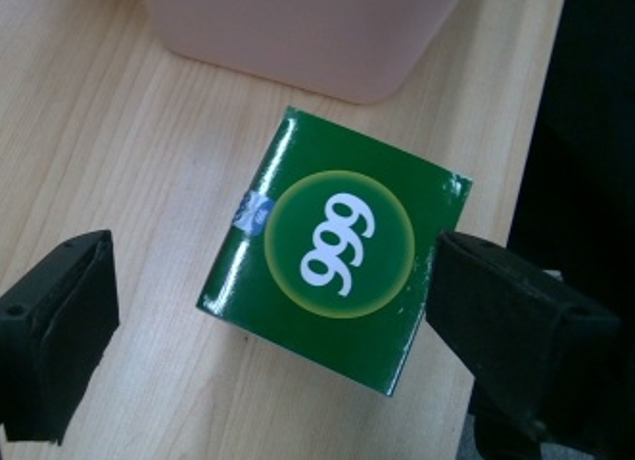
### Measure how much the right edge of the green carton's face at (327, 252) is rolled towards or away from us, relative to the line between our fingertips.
2 degrees towards us

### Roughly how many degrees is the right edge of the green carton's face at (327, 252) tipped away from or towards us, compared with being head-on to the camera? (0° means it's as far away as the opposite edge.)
11 degrees away from us

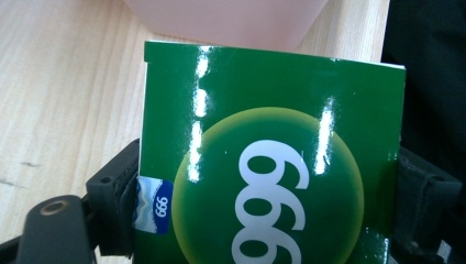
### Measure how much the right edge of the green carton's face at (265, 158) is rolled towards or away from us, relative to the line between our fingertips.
1 degree towards us

